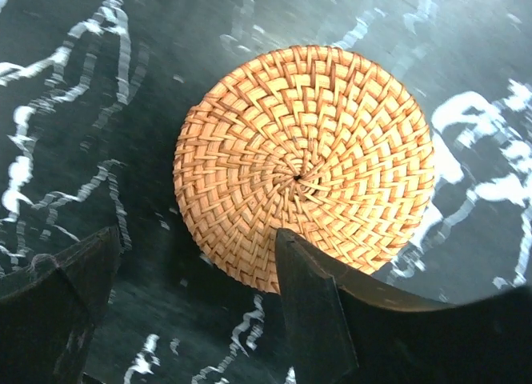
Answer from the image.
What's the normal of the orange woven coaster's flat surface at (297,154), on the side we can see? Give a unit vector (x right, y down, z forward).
x=0.04, y=0.22, z=-0.98
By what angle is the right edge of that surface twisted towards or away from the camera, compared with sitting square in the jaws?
Towards by 7°.
